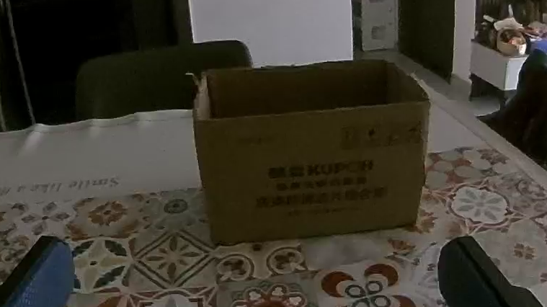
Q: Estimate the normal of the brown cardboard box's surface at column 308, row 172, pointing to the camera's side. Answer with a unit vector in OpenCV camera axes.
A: [0.05, 0.49, -0.87]
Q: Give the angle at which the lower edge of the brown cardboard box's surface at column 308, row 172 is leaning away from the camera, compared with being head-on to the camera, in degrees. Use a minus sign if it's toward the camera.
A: 32
